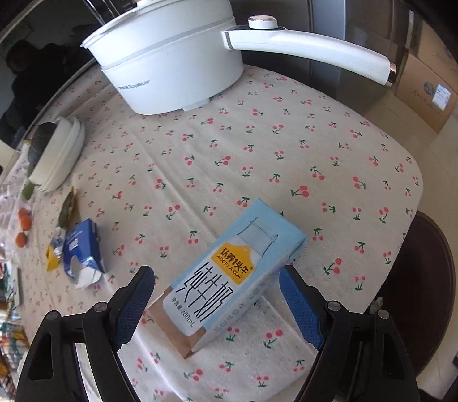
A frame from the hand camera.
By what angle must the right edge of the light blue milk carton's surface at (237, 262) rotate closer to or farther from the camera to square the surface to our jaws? turn it 14° farther from the camera
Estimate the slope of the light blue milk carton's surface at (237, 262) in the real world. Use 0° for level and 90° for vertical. 5°
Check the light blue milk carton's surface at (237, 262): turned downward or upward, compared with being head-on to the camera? up
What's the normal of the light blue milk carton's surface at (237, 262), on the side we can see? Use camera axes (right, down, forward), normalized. x=-0.18, y=-0.51, z=-0.84
